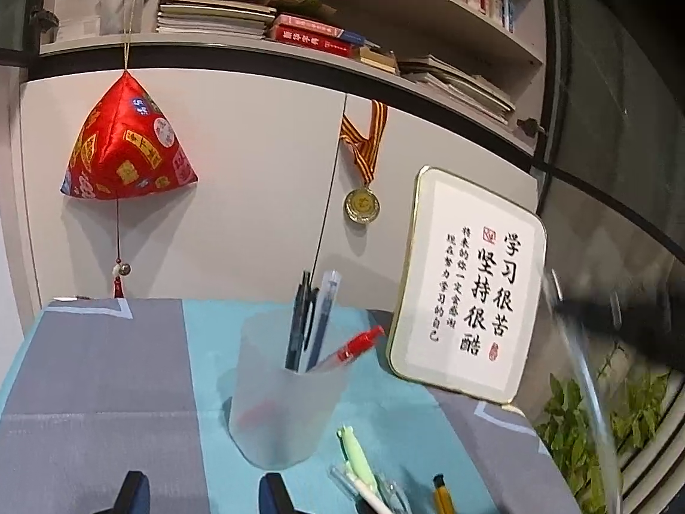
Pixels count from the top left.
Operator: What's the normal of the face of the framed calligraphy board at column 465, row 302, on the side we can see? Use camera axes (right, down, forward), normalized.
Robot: x=0.18, y=-0.09, z=-0.98
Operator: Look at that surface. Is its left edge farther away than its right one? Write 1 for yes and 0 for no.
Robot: 0
